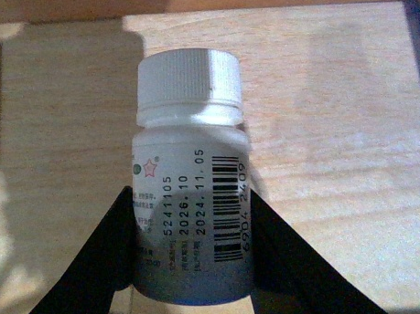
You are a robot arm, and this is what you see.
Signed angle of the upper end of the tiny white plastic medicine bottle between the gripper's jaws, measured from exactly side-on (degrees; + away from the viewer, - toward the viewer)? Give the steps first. Ends: upper (188, 49); lower (193, 304)
Axis, lower to upper (right, down, forward): x=-0.03, y=-0.99, z=0.12
Result: 5
